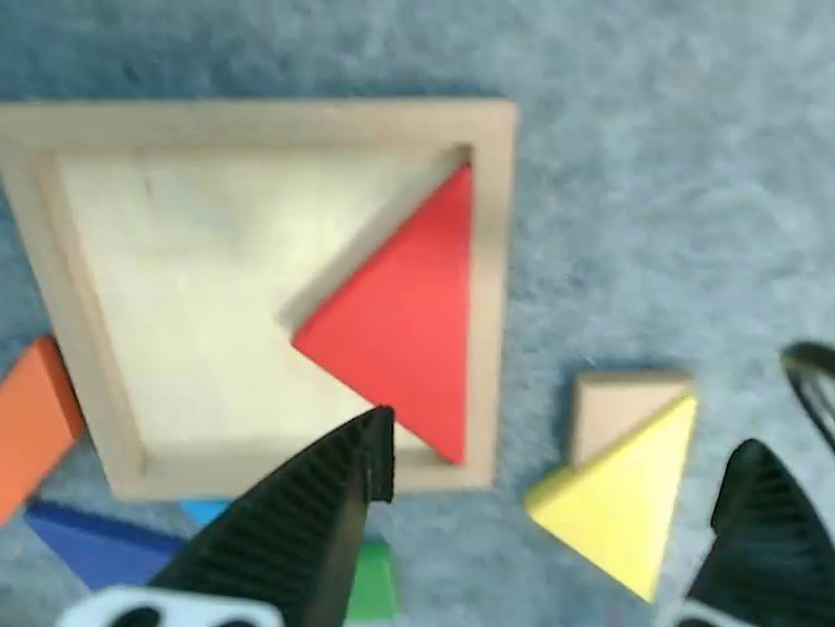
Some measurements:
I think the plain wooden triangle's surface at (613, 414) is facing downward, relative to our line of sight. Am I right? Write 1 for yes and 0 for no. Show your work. Normal (right, down, forward): x=-0.02, y=0.49, z=-0.87
Result: 1
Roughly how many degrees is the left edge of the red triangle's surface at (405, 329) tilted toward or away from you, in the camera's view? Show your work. Normal (right, down, forward): x=0.03, y=0.47, z=-0.88
Result: 1° toward.
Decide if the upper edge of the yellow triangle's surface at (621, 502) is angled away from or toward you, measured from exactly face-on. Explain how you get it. Normal (right, down, forward): x=-0.02, y=0.46, z=-0.89
Result: Toward.
